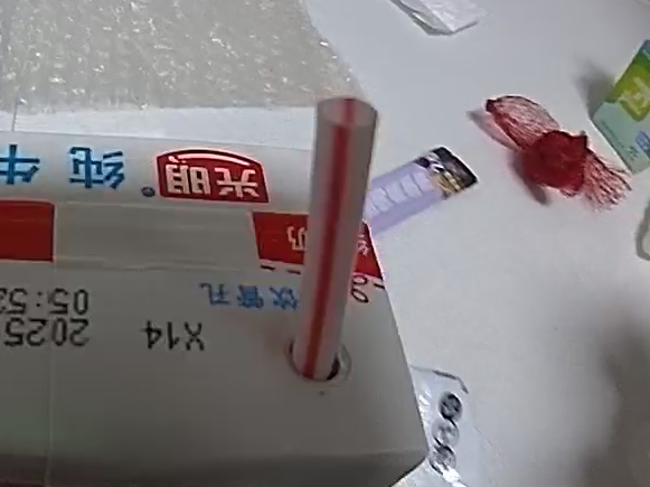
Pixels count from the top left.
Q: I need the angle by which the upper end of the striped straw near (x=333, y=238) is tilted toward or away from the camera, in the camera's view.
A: toward by 26 degrees
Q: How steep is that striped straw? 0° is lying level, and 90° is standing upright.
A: 59 degrees
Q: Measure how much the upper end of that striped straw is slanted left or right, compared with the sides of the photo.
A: right by 7 degrees
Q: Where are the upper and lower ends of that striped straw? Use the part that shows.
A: (x=347, y=96) and (x=312, y=380)
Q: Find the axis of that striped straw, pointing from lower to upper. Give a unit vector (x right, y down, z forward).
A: [0.11, -0.90, -0.43]
